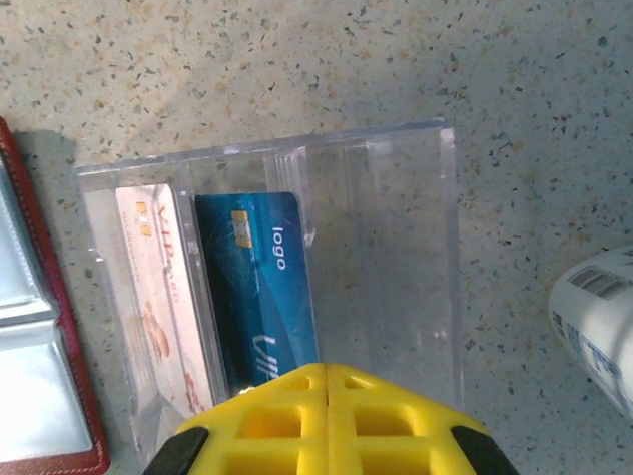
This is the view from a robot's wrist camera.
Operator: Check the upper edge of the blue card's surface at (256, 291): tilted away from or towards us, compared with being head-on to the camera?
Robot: towards
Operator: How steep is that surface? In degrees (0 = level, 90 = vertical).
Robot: 28°
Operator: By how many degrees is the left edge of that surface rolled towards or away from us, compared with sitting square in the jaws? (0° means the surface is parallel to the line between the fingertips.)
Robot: away by 30°
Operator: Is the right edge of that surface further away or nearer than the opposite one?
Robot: nearer
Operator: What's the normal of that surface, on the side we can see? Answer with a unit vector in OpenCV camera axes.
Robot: x=-0.52, y=0.21, z=-0.83
